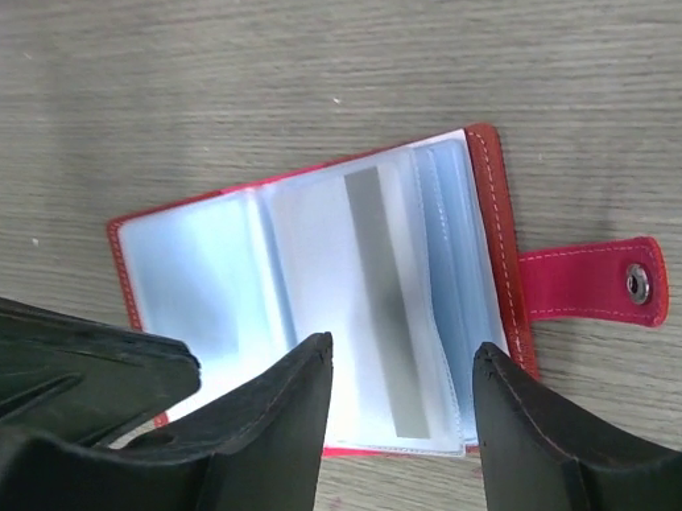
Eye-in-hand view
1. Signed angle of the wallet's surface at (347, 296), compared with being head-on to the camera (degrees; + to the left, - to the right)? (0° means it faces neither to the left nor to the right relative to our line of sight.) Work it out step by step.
Normal (right, down, forward): (-0.46, 0.06, -0.88)
Result: 27
